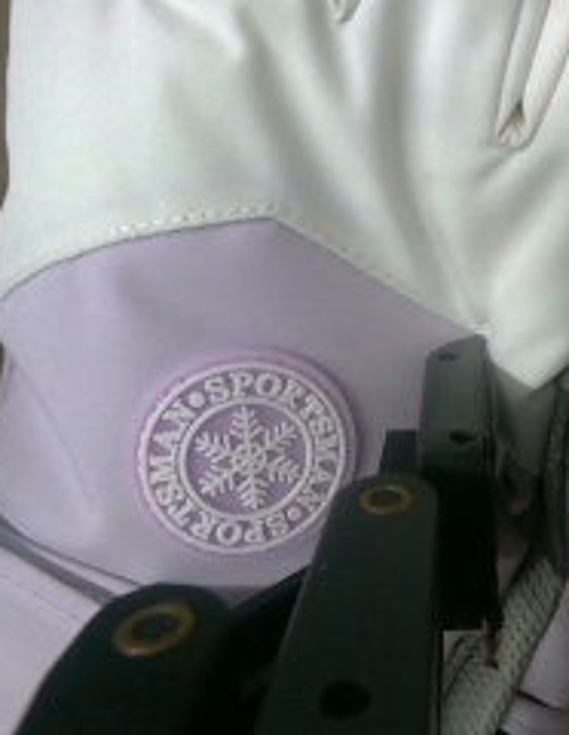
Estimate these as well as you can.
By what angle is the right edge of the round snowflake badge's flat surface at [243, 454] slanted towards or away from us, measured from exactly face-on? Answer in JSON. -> {"direction": "towards", "degrees": 8}
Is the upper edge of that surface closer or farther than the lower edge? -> Closer
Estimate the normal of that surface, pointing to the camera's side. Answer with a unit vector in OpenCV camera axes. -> (-0.08, 0.13, -0.99)
